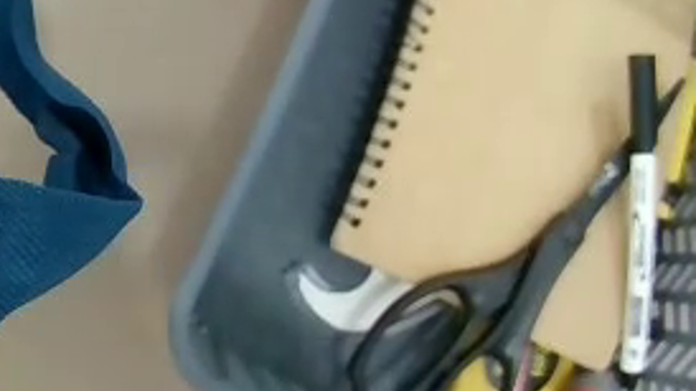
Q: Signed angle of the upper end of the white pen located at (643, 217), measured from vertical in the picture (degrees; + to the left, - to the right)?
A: -2
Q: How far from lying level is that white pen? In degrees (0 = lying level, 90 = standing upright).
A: 8°
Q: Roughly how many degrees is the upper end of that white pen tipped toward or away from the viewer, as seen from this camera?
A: 5° toward
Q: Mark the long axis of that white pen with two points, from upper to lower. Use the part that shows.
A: (642, 56) and (630, 377)
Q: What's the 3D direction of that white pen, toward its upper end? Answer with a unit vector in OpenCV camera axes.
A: (0.01, -1.00, -0.06)
